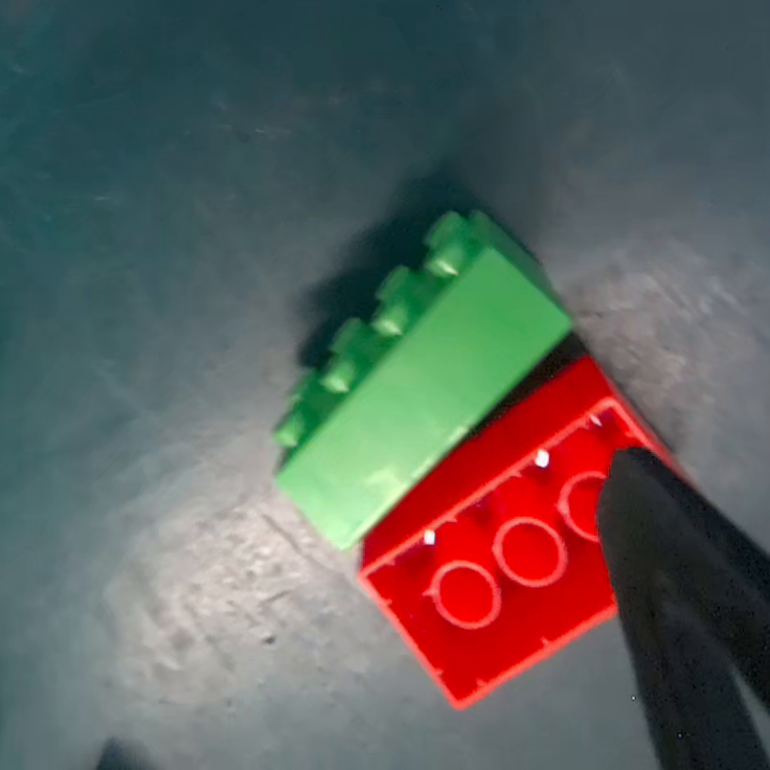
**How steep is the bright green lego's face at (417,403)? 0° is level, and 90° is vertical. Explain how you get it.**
Normal (right, down, forward): x=-0.04, y=0.41, z=-0.91
Up: x=-0.04, y=0.39, z=-0.92
Result: 1 degree

